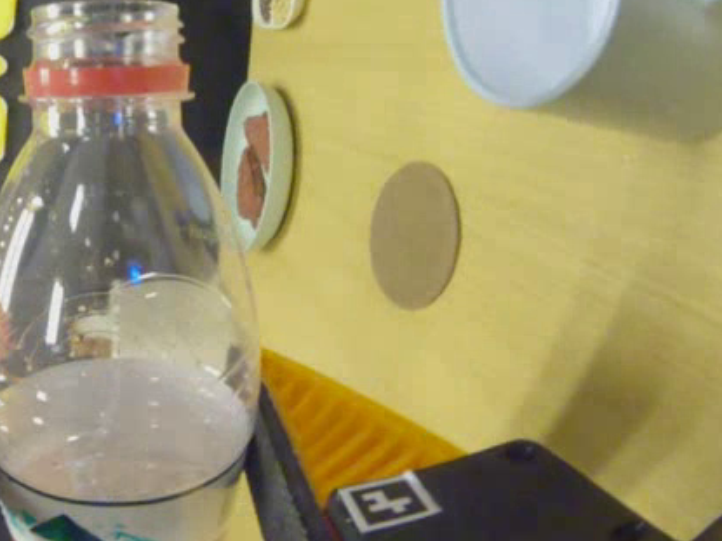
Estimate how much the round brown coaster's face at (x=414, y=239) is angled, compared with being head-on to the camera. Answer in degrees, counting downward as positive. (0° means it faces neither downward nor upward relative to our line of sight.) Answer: -2
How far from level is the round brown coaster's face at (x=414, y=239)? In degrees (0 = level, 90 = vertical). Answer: 1 degree
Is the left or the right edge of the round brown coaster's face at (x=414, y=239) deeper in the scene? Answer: left
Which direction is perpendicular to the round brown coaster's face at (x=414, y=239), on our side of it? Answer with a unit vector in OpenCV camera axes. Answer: (-0.90, -0.01, -0.44)
